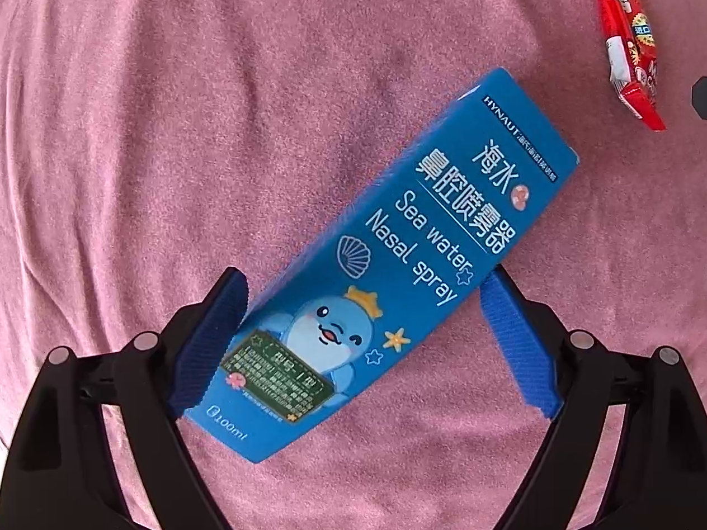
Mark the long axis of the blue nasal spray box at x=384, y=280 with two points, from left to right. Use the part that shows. x=206, y=435 and x=543, y=102
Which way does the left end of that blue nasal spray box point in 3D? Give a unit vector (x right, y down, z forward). x=-0.70, y=0.70, z=0.15
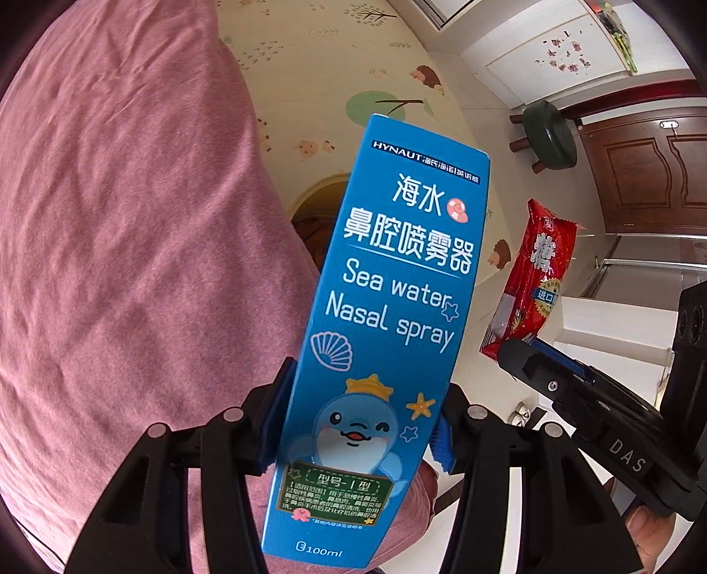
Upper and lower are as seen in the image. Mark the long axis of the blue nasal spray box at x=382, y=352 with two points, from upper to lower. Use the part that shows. x=434, y=125 and x=309, y=568
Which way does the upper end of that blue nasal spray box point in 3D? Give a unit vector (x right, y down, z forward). x=0.26, y=-0.96, z=0.07
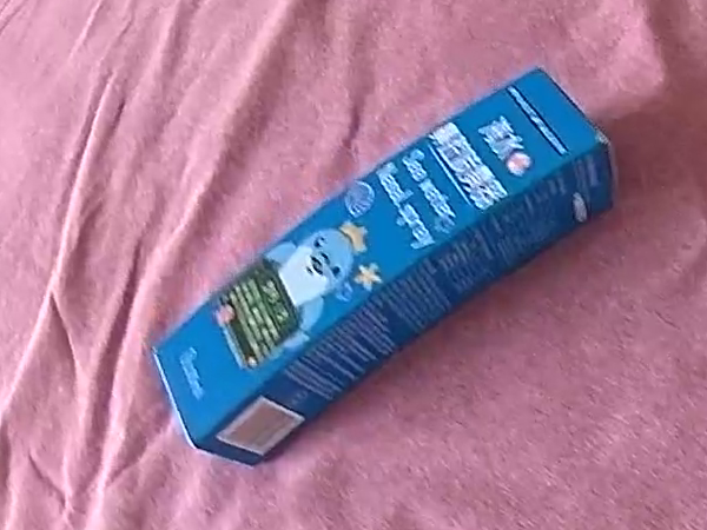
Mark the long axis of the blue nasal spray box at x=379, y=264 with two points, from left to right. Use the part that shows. x=183, y=432 and x=595, y=121
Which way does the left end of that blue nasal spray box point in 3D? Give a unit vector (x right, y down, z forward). x=-0.80, y=0.58, z=0.10
